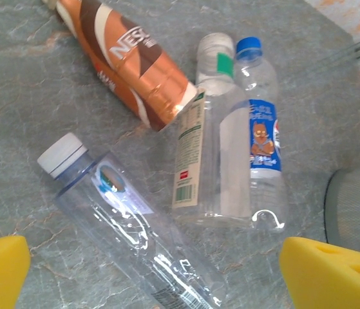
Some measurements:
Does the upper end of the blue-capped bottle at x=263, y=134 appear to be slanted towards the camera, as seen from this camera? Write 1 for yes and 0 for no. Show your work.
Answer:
Ends: upper x=254, y=35; lower x=272, y=230
Axis, lower to upper (right, down, forward): x=0.01, y=-0.95, z=0.30
Result: 0
